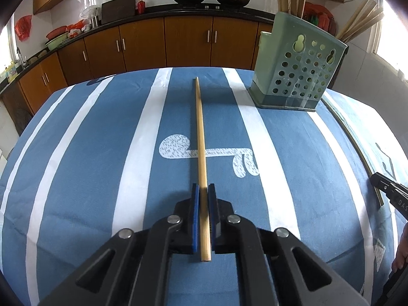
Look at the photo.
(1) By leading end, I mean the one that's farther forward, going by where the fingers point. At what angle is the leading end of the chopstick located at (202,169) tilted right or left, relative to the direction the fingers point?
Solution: Left by 3°
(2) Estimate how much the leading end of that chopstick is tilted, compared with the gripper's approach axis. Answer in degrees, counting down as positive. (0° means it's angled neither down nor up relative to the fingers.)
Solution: -35
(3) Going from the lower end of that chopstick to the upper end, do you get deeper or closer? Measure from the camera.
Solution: Deeper
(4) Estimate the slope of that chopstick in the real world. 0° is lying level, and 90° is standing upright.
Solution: 1°
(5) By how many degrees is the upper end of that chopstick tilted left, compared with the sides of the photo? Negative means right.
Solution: 3
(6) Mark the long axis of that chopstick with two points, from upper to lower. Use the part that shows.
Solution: (198,77) and (206,261)
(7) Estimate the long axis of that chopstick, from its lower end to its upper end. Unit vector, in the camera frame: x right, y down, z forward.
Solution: (-0.04, -0.78, 0.63)
